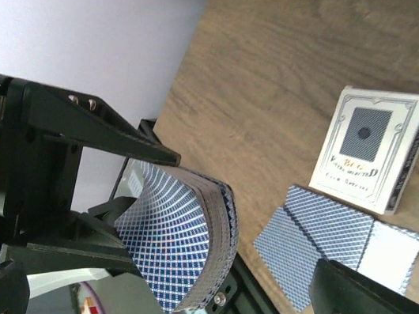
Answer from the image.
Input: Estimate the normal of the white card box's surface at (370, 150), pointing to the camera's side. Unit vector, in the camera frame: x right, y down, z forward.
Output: (-0.77, -0.13, -0.63)
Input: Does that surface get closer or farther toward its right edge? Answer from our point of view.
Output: Closer.
